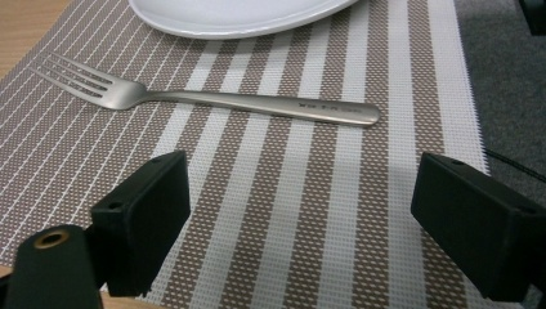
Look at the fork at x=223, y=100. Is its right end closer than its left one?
Yes.
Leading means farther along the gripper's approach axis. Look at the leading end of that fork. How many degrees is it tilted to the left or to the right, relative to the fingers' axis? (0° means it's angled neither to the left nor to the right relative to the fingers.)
Left by 72 deg.
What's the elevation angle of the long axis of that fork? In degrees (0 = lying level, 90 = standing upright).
0 deg.
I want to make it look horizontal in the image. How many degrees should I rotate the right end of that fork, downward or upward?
Turn it up by 6 deg.
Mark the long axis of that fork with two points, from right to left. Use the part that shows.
x=379, y=116 and x=30, y=82
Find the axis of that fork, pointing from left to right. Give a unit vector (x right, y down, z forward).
[0.95, 0.14, -0.28]
